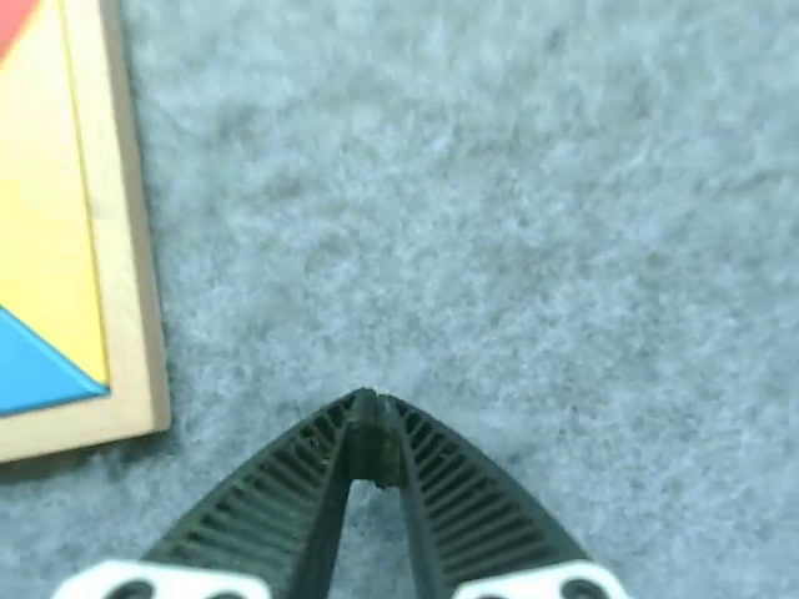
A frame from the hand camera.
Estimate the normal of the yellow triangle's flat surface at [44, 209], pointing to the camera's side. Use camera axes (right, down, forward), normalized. [-0.11, -0.12, -0.99]
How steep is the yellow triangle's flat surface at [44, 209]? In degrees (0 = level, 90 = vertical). 2 deg
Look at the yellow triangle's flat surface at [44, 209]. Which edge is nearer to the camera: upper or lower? The lower edge
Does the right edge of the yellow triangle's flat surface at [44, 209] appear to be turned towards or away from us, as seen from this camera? Towards us
